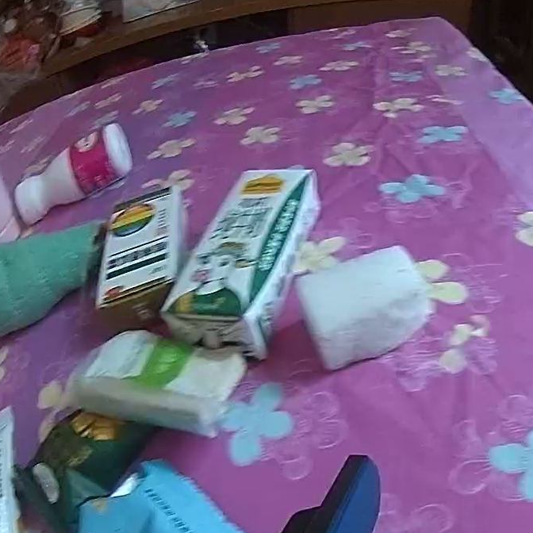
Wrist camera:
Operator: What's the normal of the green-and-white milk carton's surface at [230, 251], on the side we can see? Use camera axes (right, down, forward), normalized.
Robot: x=-0.25, y=-0.73, z=-0.64
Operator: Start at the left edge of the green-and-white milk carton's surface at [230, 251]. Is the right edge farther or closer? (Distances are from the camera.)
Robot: closer
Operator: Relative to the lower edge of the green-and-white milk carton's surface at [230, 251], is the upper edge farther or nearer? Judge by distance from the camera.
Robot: farther
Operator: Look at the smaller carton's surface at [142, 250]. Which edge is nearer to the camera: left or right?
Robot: the right edge
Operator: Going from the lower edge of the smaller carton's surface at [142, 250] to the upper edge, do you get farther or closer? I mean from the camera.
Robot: farther
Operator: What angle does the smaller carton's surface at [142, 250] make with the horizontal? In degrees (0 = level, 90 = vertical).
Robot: 1 degree
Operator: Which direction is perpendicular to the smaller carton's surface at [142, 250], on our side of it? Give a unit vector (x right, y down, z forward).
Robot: x=-0.19, y=-0.74, z=-0.64
